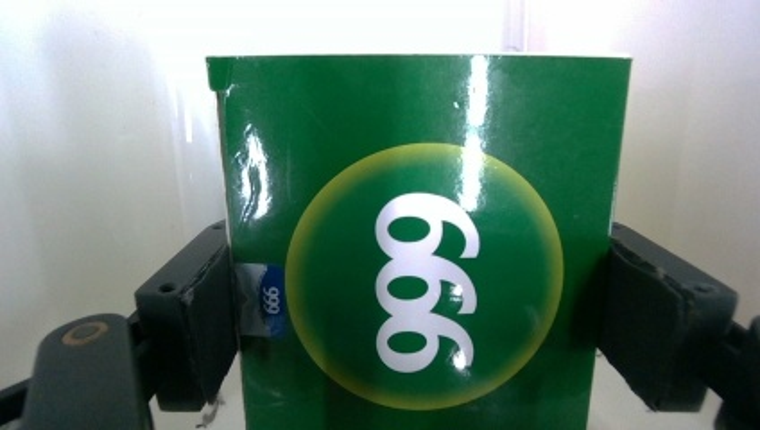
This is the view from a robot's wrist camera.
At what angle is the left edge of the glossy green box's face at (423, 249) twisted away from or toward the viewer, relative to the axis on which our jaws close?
1 degree toward

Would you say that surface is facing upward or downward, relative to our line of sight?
Down

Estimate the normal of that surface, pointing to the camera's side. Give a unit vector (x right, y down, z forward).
x=0.02, y=0.19, z=-0.98

